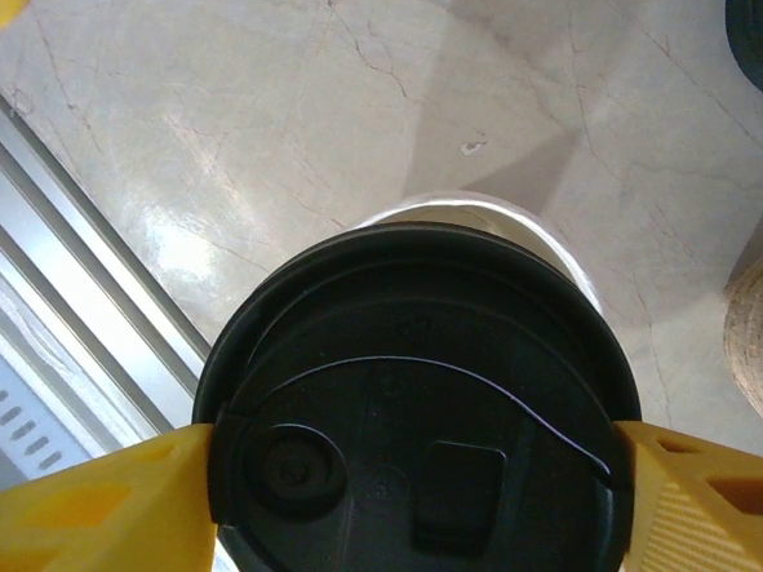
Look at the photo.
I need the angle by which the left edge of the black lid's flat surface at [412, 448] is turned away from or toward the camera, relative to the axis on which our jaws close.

Away from the camera by 2 deg.

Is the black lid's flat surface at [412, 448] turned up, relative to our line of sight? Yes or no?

No.

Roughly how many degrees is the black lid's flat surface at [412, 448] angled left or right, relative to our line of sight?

Left by 2 deg.

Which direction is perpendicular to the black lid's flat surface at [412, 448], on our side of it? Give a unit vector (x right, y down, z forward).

[-0.09, 0.20, -0.98]

